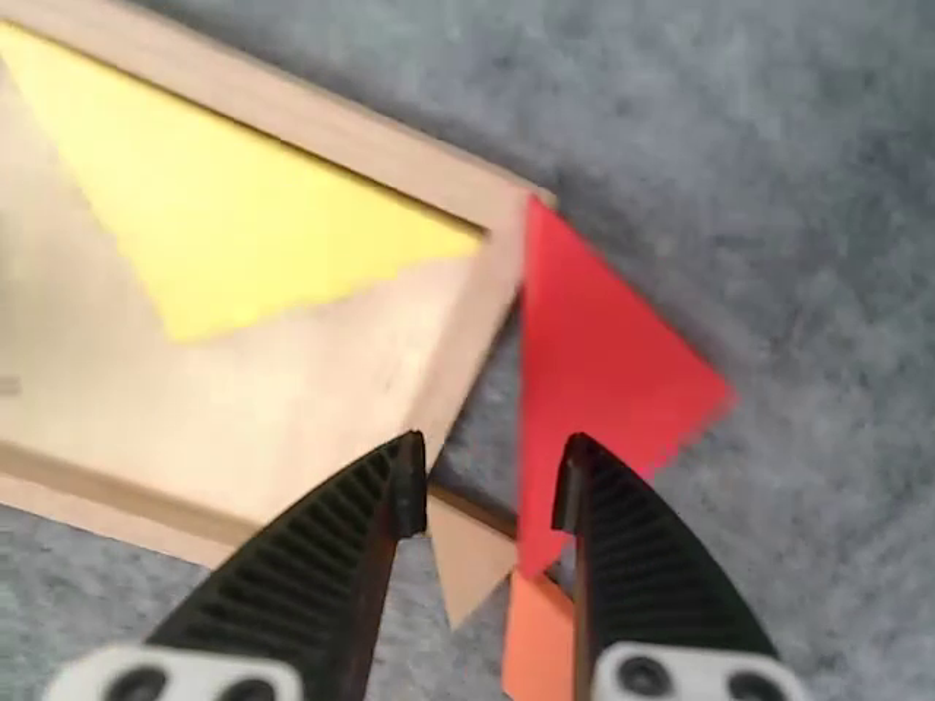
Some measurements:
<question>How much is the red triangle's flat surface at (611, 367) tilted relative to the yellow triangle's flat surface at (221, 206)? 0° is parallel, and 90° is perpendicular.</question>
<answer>4 deg</answer>
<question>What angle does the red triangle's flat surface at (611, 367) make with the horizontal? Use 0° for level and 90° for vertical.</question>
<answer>1 deg</answer>
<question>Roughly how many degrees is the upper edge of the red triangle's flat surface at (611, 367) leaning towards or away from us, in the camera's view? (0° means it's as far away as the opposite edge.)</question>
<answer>Towards by 28 deg</answer>
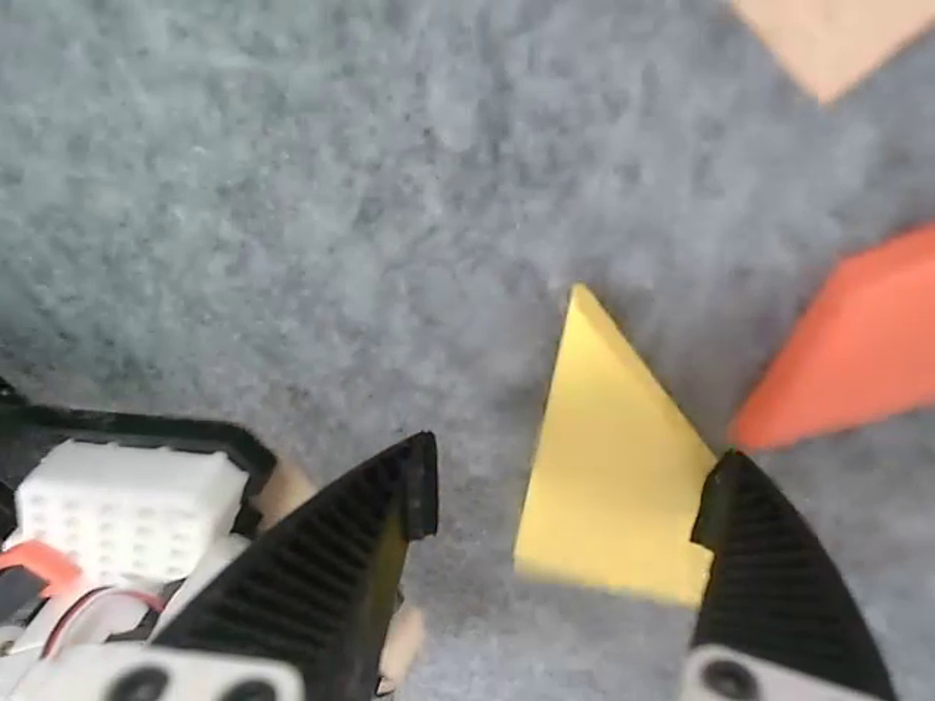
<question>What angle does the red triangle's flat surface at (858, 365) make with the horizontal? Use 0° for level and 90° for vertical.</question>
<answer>3 deg</answer>
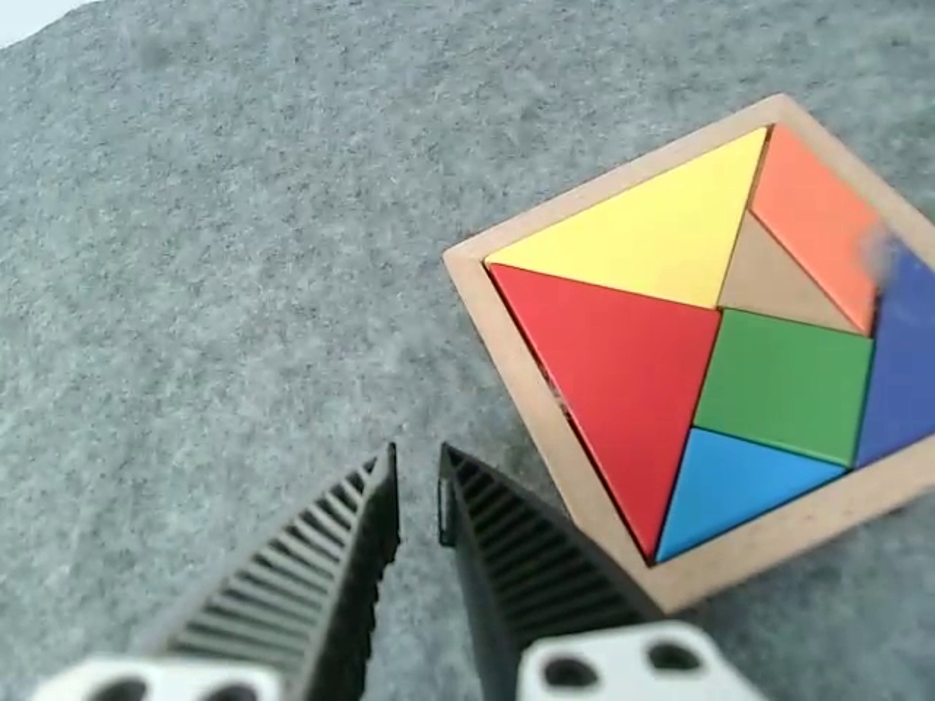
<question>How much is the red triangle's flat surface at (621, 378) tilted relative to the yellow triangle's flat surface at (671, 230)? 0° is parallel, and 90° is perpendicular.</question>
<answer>2 deg</answer>
